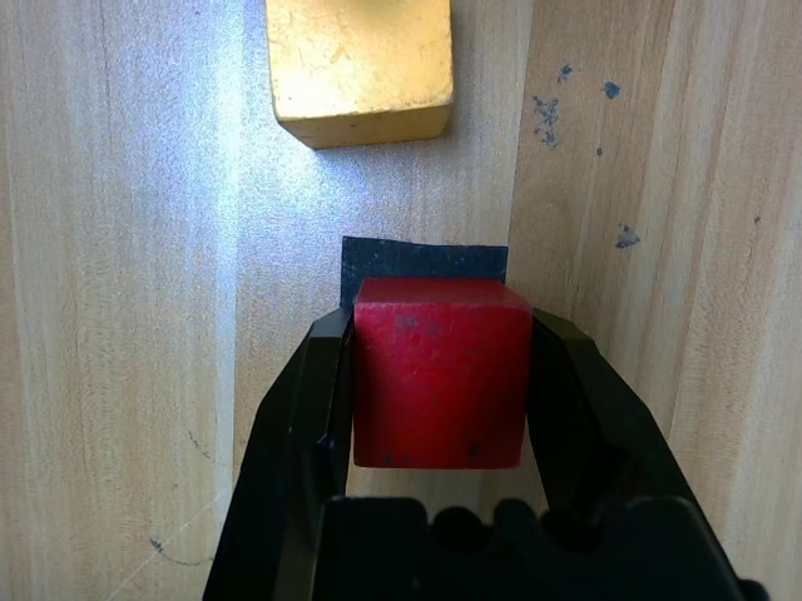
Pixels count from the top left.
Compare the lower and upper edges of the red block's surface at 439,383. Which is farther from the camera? Lower
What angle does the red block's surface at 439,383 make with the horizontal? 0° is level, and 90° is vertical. 3 degrees
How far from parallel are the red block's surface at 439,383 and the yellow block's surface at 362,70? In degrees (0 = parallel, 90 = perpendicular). 4 degrees
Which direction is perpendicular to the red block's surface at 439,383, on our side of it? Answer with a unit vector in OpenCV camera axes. (0.03, 0.18, -0.98)
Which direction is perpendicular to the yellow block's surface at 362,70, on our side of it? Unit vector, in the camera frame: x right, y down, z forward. (-0.03, 0.15, -0.99)
